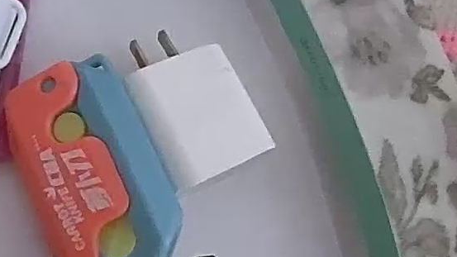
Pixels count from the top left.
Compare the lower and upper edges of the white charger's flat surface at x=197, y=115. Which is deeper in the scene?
The upper edge.
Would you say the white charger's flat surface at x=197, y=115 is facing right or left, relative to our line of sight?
Right.
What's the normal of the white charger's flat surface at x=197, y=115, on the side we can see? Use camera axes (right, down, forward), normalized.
(0.39, -0.36, -0.85)
